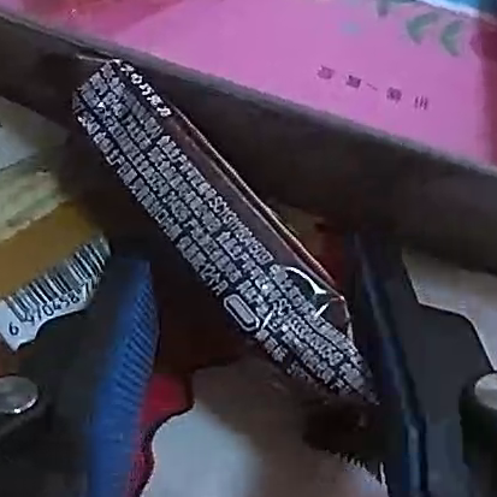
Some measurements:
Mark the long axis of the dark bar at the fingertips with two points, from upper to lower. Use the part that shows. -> (89, 72) and (372, 404)
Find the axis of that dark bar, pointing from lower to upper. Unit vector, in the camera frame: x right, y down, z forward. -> x=-0.64, y=-0.74, z=0.21
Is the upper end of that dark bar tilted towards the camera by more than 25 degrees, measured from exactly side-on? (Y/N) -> N
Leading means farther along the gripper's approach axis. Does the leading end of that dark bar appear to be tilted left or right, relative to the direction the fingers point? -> Left.
